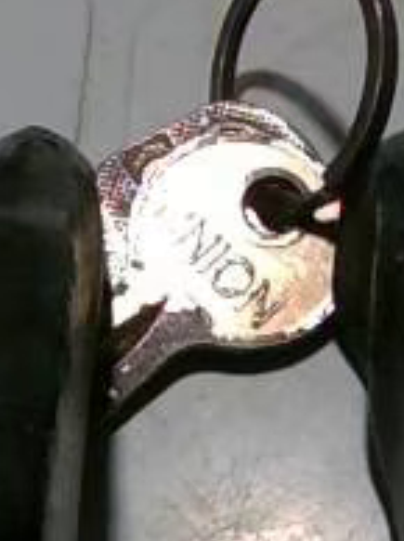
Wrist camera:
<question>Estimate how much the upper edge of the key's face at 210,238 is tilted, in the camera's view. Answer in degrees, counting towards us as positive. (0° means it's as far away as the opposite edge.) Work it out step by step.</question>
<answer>Normal (right, down, forward): [0.04, -0.60, -0.80]
Result: -39</answer>
